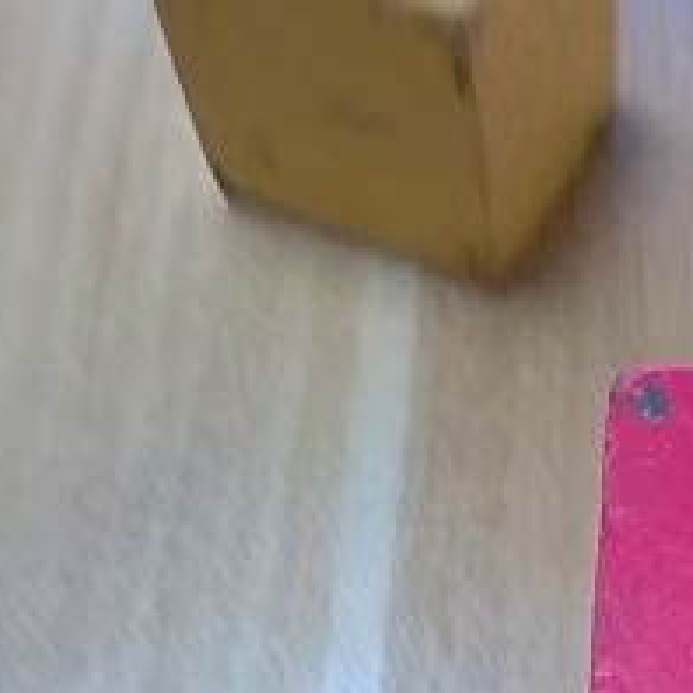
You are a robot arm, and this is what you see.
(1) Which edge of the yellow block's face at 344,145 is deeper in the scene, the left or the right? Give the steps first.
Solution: Normal (right, down, forward): (-0.46, 0.68, -0.57)
Result: left
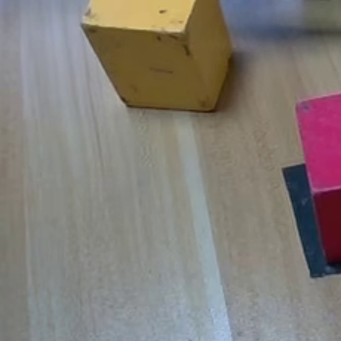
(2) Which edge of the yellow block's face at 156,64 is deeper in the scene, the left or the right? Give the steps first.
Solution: Normal (right, down, forward): (-0.29, 0.73, -0.62)
Result: left
